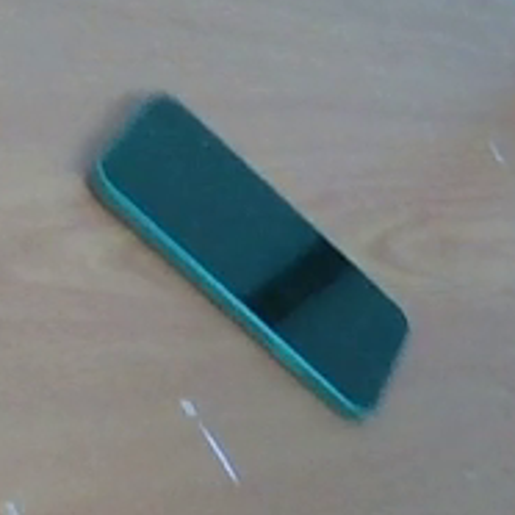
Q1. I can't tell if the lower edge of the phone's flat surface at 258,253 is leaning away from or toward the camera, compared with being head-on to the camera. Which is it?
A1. Toward

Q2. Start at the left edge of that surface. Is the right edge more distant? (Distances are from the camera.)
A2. Yes

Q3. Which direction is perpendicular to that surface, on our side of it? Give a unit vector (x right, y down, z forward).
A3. x=0.60, y=-0.56, z=-0.57

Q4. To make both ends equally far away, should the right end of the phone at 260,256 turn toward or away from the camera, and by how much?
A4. Turn it 6° toward the camera

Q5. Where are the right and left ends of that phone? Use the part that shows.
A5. 397,385 and 123,126

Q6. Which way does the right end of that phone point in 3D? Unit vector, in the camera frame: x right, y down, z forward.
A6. x=0.73, y=0.68, z=0.10

